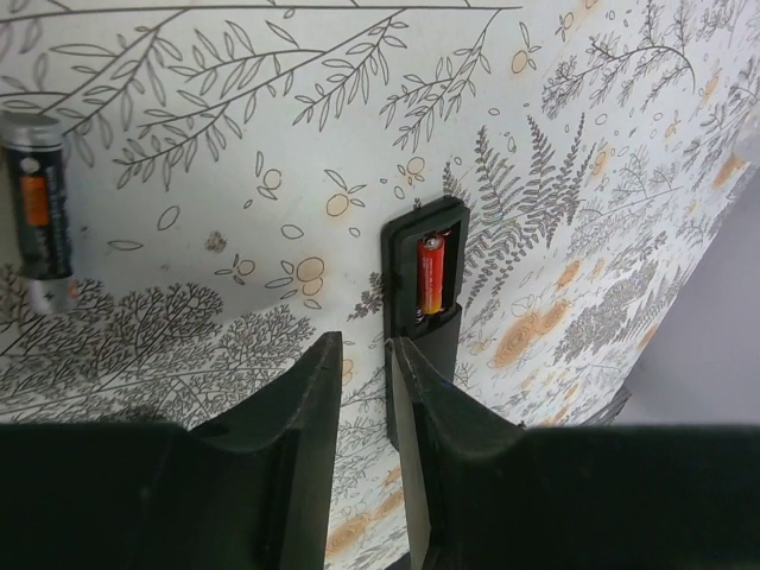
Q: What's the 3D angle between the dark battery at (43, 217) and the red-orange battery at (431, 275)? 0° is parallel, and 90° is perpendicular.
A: 22 deg.
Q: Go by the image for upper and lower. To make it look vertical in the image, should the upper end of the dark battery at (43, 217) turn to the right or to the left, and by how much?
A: Turn it 4 deg right.
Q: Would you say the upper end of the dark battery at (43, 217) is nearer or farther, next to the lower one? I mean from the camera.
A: Nearer.
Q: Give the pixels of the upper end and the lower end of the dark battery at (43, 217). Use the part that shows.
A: (35, 114) and (50, 313)
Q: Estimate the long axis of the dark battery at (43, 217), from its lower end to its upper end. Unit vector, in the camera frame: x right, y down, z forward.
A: [0.27, -0.85, -0.45]
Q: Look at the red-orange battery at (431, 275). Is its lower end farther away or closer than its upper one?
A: Farther away.
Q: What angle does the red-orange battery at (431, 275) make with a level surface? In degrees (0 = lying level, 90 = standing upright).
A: 3 deg.
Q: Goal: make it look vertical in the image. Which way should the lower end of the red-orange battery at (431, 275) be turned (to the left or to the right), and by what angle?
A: Turn it 1 deg right.
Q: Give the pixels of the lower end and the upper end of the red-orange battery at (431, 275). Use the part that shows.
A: (430, 315) and (431, 234)
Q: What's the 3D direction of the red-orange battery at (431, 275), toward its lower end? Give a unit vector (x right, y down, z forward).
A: [0.06, 0.78, 0.63]
